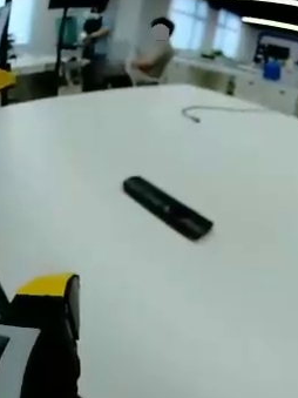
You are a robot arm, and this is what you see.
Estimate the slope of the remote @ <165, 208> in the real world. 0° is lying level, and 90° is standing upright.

0 deg

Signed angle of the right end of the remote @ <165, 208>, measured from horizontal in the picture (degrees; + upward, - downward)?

-34

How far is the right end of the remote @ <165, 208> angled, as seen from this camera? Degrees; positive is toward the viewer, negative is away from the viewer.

32

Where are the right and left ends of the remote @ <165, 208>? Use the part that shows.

<207, 235> and <124, 180>

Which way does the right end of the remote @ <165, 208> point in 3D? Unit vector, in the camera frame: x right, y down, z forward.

x=0.68, y=0.46, z=-0.58

